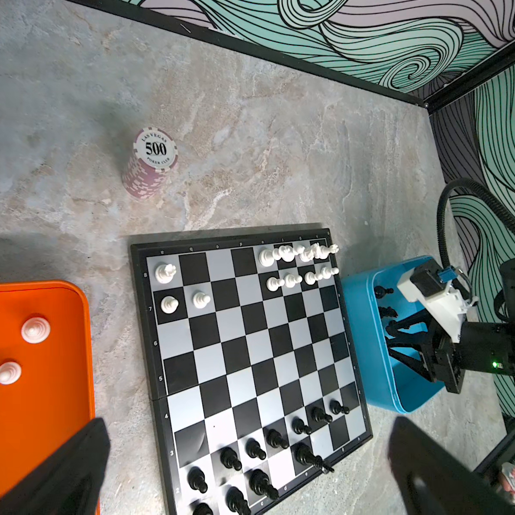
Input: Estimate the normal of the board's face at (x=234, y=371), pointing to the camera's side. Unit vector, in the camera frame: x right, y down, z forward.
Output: (0.52, -0.20, -0.83)
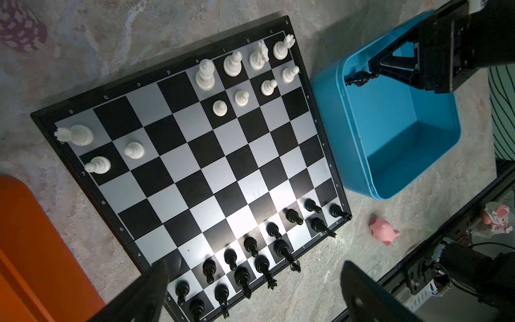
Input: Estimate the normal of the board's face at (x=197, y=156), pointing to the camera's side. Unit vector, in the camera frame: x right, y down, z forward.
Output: (0.32, 0.10, -0.94)
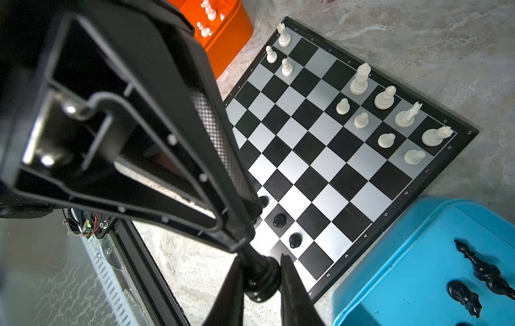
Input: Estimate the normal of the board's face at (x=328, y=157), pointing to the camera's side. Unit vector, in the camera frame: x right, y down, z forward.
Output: (-0.34, -0.11, -0.93)
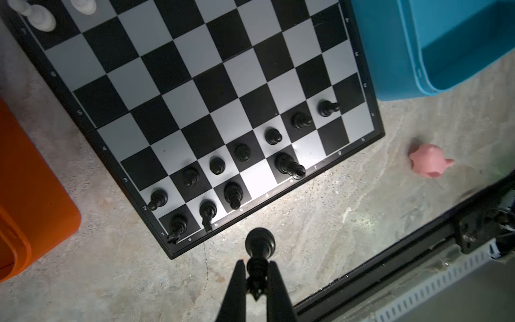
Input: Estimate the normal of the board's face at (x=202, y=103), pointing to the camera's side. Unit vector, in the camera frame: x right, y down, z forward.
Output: (0.19, 0.18, -0.97)
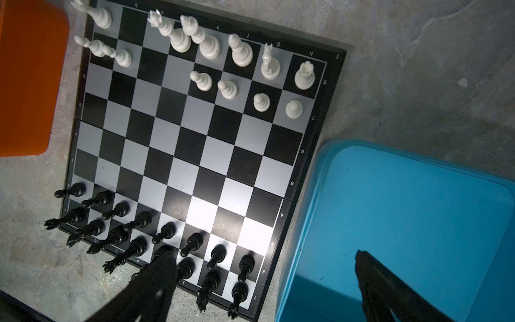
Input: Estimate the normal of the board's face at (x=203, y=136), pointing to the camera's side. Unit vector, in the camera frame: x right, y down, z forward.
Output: (-0.20, 0.11, -0.97)
